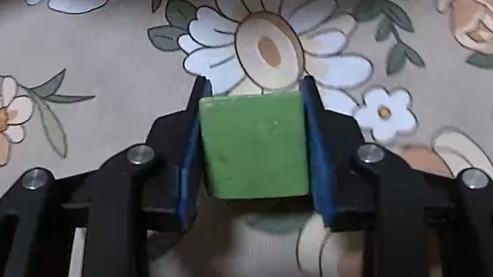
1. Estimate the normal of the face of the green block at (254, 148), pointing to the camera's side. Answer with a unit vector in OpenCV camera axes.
[-0.09, 0.12, -0.99]
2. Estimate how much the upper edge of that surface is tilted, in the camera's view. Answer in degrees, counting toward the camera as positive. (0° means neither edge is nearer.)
9
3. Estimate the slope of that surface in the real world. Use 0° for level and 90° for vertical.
21 deg
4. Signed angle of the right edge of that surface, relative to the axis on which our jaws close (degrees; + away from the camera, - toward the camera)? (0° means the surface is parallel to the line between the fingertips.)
-4
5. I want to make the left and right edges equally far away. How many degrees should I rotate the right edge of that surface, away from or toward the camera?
turn it 4 deg away from the camera
